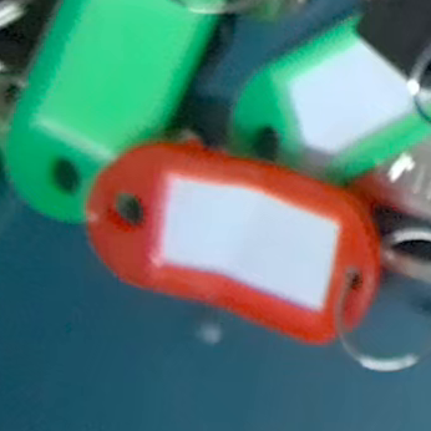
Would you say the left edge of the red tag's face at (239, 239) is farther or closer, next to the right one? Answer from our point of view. Farther.
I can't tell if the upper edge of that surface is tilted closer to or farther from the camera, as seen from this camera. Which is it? Closer to the camera.
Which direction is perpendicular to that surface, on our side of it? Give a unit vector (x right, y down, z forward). x=-0.65, y=0.26, z=-0.71
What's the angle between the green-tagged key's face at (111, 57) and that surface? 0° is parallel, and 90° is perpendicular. 2 deg.
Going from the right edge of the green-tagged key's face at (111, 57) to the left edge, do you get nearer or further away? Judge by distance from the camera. Further away.
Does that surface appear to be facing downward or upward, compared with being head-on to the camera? Downward.
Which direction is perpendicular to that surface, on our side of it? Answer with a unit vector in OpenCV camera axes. x=-0.64, y=0.28, z=-0.72
